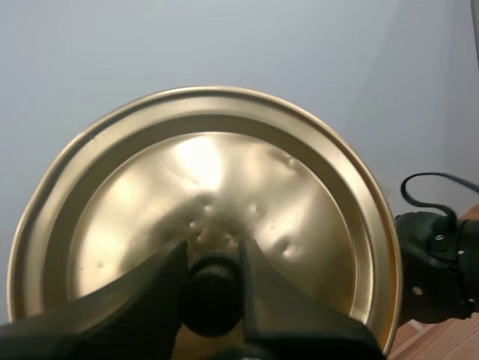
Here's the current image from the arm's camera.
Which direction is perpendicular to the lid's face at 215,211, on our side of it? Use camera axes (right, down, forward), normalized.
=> [0.01, -0.11, -0.99]
